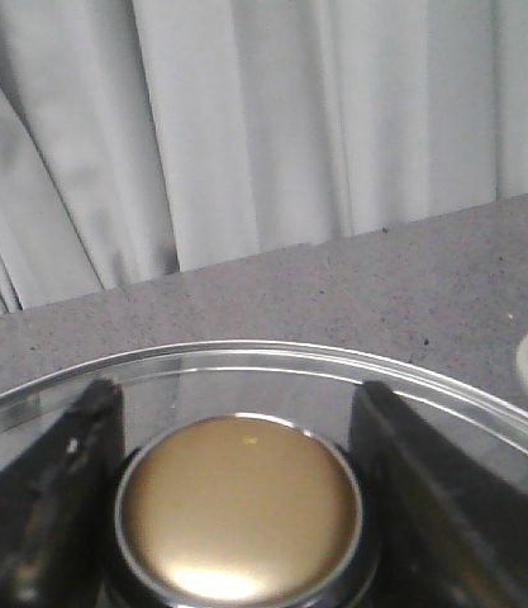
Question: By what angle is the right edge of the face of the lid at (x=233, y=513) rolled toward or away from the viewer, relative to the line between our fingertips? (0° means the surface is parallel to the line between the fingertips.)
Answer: 3 deg toward

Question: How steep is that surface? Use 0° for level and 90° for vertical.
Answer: 9 deg

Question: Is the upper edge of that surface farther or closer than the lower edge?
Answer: farther

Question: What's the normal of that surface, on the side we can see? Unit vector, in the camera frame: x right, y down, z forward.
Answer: x=0.01, y=-0.83, z=-0.56

